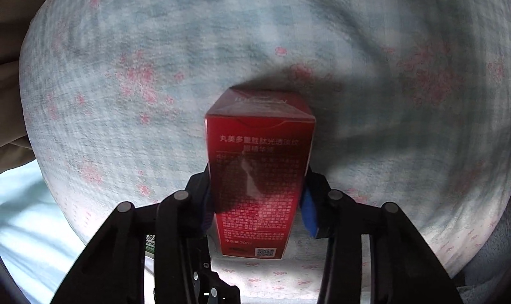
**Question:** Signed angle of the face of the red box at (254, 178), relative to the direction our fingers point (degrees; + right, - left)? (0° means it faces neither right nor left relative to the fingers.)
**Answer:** -4

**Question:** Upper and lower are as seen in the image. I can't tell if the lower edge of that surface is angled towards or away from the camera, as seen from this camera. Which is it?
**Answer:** Away from the camera

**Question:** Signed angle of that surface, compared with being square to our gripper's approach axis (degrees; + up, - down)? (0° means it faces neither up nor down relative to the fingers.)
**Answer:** -4

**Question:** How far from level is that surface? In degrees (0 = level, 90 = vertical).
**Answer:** 6 degrees

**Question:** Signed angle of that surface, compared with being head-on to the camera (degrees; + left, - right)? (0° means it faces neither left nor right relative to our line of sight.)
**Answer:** 6

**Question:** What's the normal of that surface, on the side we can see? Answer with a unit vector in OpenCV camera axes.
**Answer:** x=-0.07, y=0.52, z=-0.85

